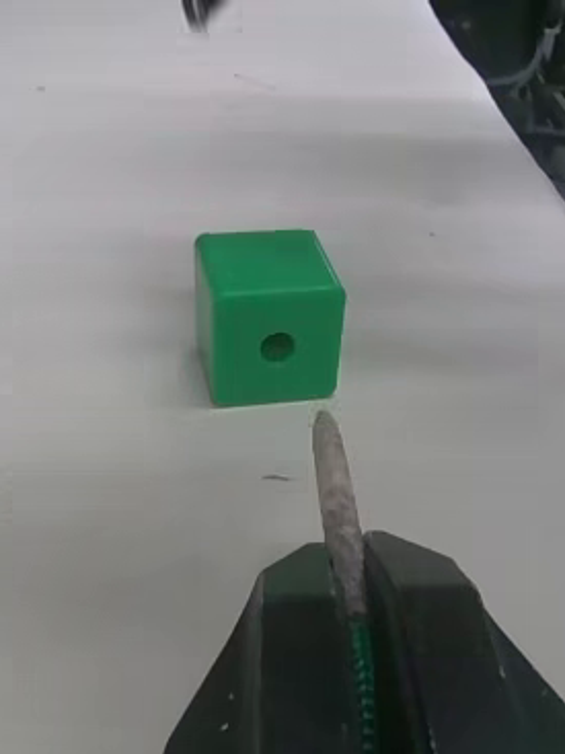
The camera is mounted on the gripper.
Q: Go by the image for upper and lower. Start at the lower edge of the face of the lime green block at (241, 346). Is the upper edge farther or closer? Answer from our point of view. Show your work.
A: Normal (right, down, forward): (0.23, 0.51, -0.83)
Result: closer
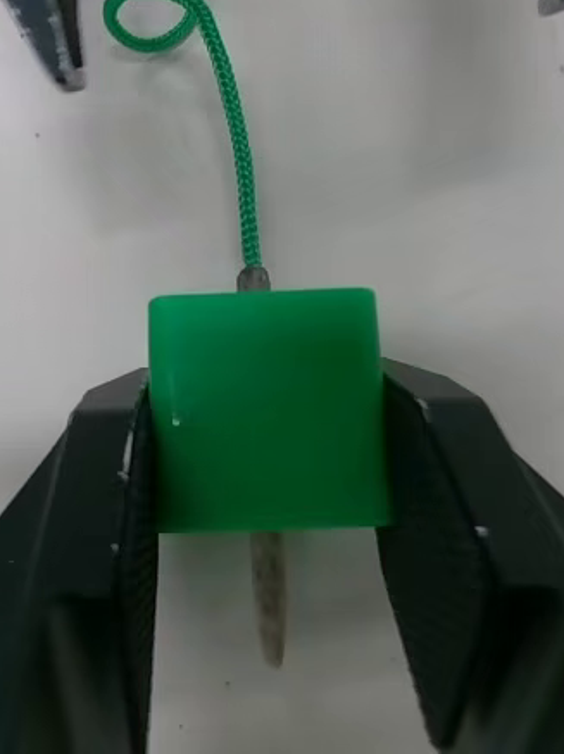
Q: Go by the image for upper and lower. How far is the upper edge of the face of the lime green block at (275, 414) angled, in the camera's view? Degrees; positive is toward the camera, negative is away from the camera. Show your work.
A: Normal (right, down, forward): (0.09, -0.07, -0.99)
Result: -1
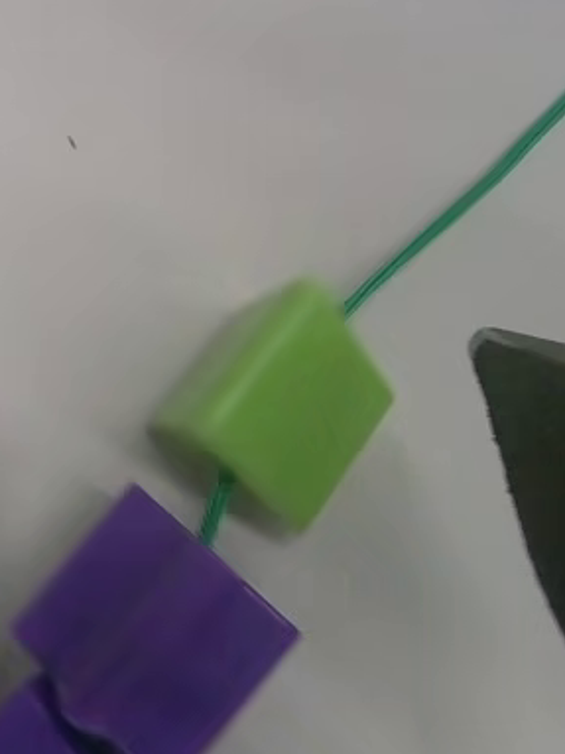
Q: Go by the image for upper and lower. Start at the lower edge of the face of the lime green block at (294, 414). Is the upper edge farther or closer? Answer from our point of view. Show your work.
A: Normal (right, down, forward): (0.51, 0.12, -0.85)
Result: closer
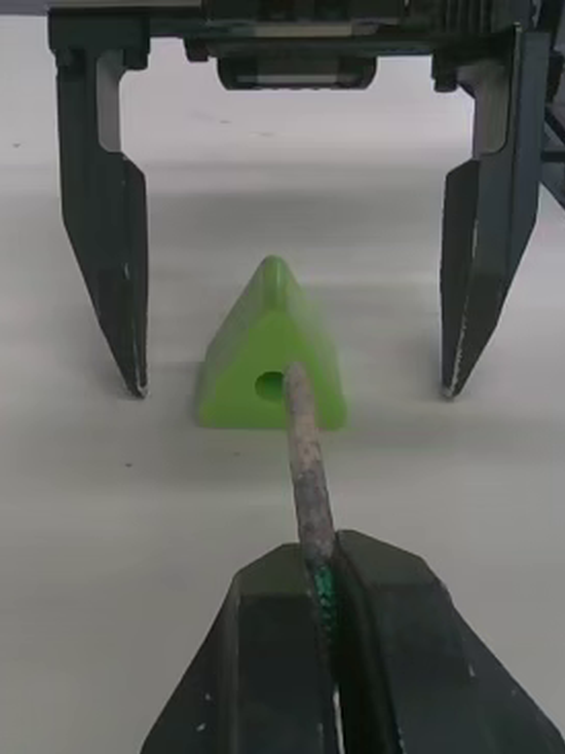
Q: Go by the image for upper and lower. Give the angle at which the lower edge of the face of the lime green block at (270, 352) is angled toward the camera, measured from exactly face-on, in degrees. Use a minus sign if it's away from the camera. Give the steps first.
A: Normal (right, down, forward): (-0.02, 0.40, -0.92)
Result: -22
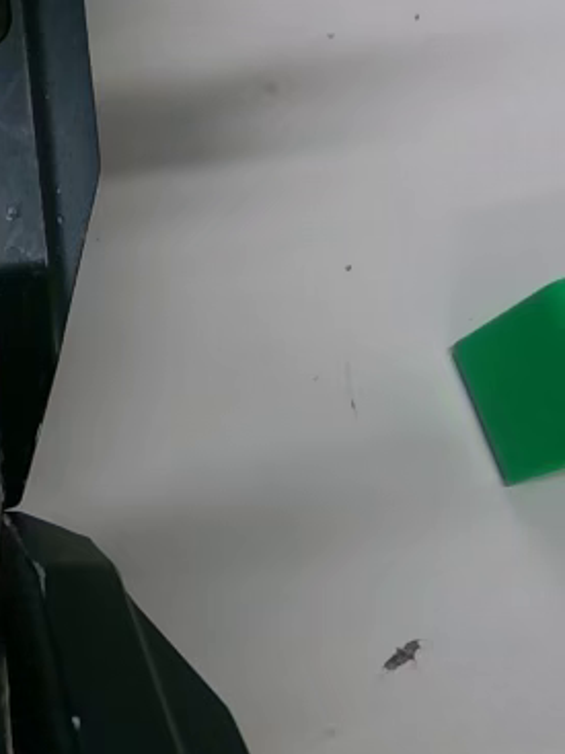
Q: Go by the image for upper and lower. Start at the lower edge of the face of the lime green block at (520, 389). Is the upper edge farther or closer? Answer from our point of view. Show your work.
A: Normal (right, down, forward): (-0.84, 0.20, -0.50)
Result: closer
